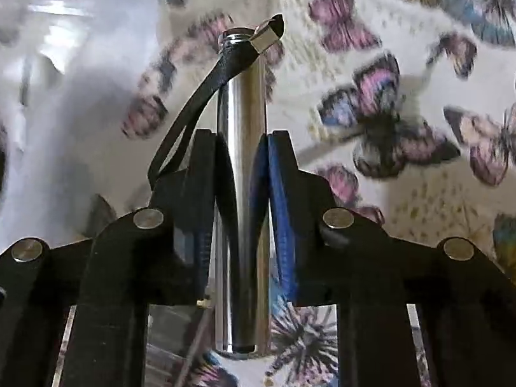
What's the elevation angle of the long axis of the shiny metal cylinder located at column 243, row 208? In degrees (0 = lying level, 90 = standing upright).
17°.
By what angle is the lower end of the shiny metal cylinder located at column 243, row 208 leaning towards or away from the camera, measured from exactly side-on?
1° towards the camera.
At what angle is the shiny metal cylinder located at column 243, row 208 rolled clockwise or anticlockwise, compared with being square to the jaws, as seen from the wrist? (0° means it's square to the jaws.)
1° anticlockwise.
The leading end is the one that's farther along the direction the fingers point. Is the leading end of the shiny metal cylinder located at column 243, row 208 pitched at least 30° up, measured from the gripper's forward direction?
Yes.
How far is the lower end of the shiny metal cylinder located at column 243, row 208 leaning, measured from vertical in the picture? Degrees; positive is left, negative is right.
-1
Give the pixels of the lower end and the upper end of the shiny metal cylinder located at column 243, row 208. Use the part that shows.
column 245, row 357 and column 241, row 56
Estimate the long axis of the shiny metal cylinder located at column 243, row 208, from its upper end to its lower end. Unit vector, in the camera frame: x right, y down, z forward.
(0.02, 1.00, -0.05)
